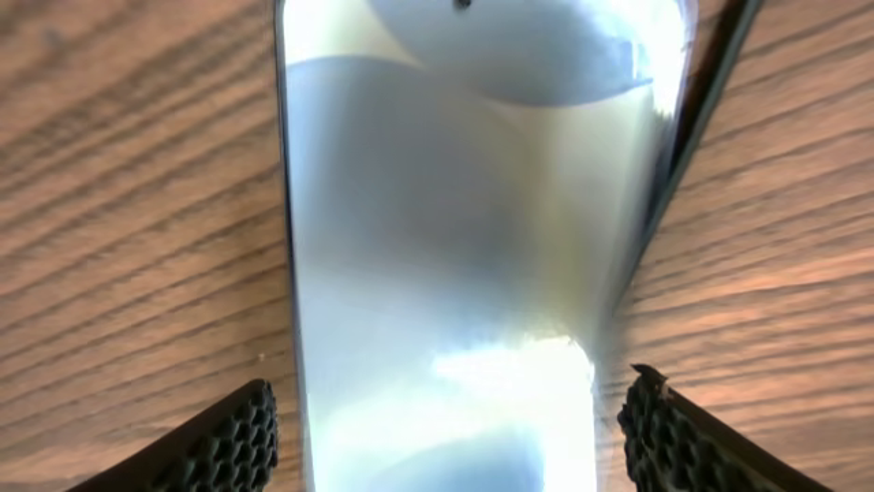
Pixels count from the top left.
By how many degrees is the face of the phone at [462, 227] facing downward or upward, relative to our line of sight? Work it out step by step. Normal (right, down, forward): x=-0.03, y=0.37, z=-0.93
Result: down by 19°
